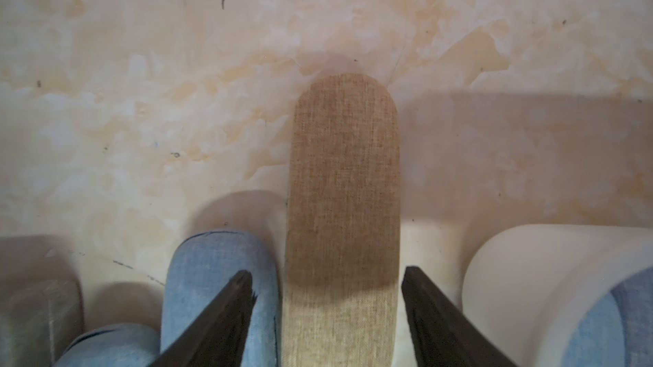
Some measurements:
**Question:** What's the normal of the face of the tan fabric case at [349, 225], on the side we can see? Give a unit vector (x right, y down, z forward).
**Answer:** x=0.09, y=0.01, z=-1.00

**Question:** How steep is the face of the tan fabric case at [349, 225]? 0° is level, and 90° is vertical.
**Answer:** 6 degrees.

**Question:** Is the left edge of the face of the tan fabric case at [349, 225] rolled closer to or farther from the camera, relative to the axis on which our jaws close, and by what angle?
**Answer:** Closer to the camera by 5 degrees.

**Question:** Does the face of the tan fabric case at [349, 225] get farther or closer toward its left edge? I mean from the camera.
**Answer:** Closer.

